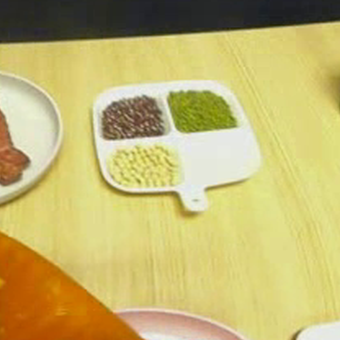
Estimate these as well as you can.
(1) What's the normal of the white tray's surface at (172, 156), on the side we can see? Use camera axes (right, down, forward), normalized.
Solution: (0.13, -0.64, -0.76)
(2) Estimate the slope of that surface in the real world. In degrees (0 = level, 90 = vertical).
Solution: 1 deg
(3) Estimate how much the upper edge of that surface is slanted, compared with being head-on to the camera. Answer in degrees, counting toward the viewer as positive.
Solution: -42
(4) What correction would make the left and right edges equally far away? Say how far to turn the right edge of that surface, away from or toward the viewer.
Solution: Turn it 10 deg toward the viewer
